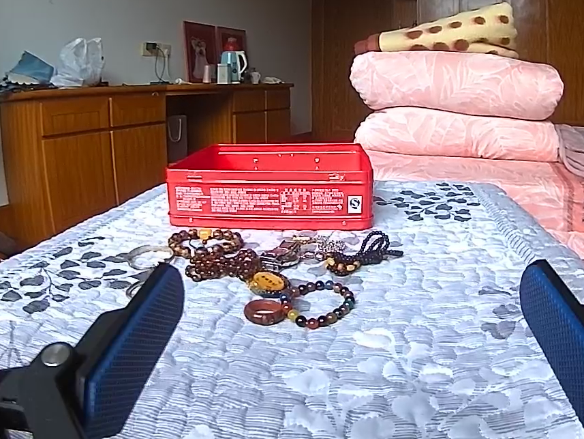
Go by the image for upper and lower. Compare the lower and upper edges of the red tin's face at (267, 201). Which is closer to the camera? Upper.
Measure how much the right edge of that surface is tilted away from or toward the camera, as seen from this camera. 9° toward.
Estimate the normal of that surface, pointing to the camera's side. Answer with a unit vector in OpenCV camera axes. x=-0.09, y=0.30, z=-0.95
